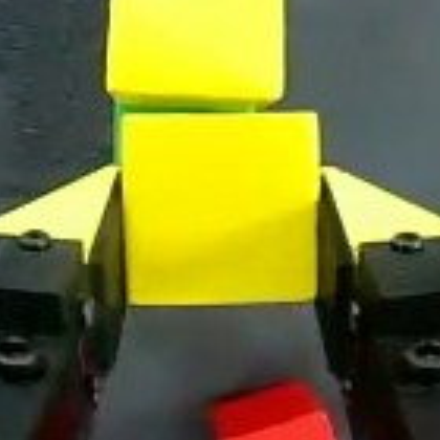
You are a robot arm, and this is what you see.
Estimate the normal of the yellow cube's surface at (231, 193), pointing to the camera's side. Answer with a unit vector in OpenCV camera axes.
x=-0.01, y=-0.29, z=-0.96
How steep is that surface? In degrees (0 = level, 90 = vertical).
23°
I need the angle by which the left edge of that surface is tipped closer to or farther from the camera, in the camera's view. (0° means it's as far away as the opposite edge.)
0°
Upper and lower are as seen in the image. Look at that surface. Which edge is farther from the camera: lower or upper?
Upper
